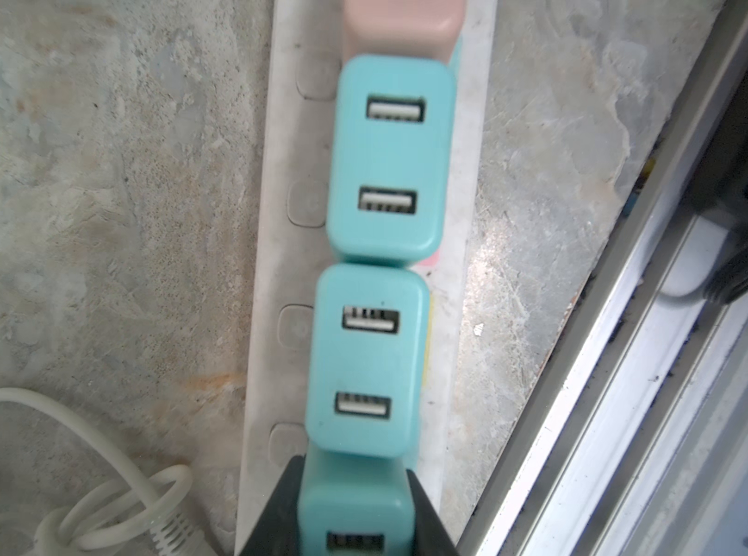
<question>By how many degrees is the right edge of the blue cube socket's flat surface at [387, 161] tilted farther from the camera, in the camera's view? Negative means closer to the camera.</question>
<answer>7</answer>
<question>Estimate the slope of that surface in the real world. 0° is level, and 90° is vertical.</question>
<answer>1 degree</answer>
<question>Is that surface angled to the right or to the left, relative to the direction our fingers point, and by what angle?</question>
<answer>to the left by 2 degrees</answer>
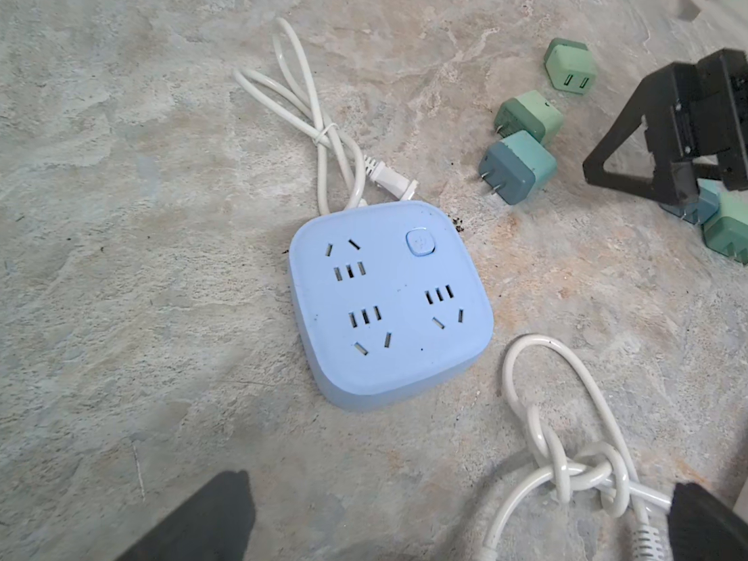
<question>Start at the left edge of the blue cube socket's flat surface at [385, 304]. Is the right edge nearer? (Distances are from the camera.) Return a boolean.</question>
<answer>false</answer>
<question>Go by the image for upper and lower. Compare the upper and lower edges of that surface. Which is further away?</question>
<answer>the upper edge</answer>
